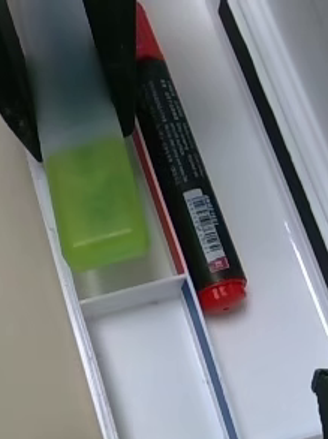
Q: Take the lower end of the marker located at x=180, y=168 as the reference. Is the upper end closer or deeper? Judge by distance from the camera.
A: Deeper.
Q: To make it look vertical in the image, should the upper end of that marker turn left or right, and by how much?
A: Turn it 17 deg right.
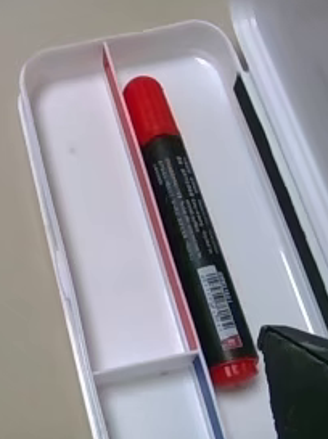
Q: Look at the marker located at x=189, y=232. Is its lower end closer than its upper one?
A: Yep.
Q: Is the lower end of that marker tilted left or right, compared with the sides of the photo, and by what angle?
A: 19 deg right.
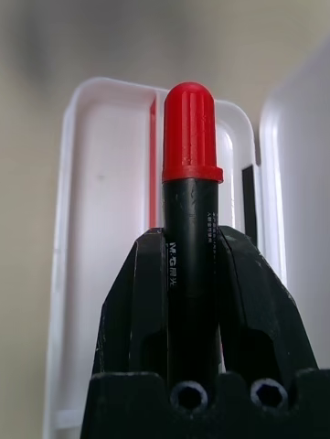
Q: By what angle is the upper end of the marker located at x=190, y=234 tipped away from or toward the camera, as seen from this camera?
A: 5 deg away.
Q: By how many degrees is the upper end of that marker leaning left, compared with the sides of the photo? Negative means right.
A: 2
